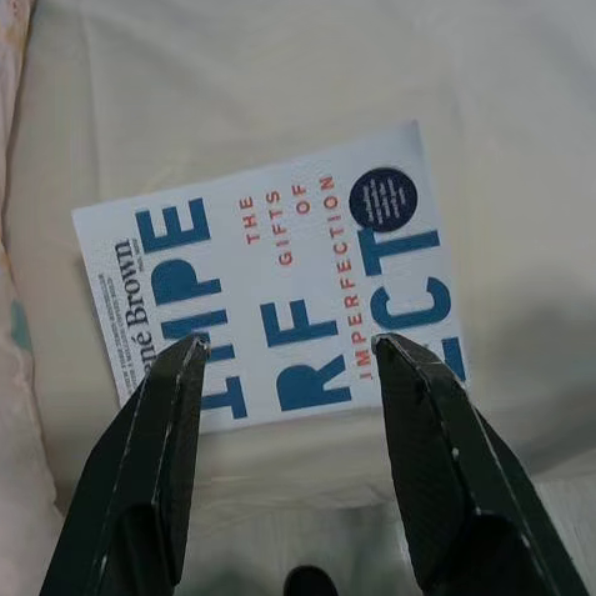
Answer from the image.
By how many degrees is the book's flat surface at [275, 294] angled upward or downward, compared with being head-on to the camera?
down by 1 degree
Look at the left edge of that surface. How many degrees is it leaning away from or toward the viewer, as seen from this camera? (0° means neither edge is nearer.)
away by 6 degrees
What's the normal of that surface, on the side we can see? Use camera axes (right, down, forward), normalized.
[-0.05, 0.03, -1.00]
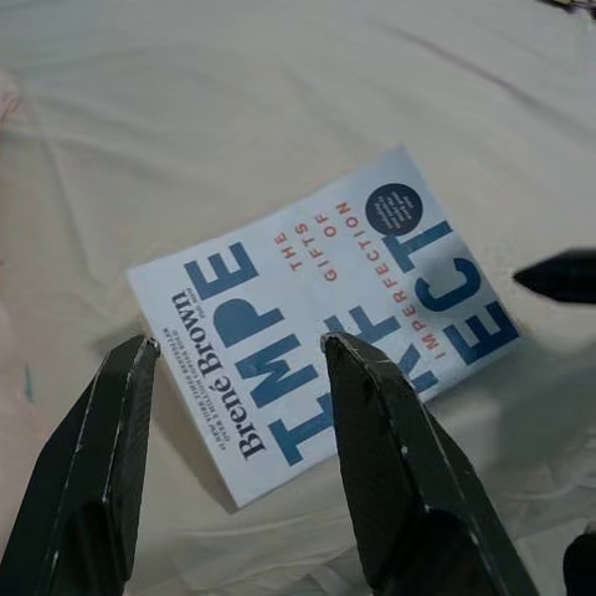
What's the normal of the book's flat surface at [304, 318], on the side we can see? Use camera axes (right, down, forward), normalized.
[0.22, -0.28, -0.94]
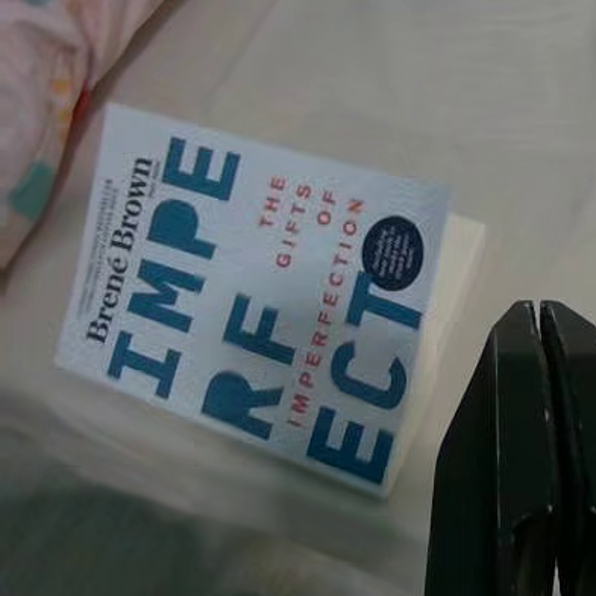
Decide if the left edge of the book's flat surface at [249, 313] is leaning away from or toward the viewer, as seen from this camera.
away
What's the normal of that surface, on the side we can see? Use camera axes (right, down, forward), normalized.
[-0.48, -0.01, -0.88]
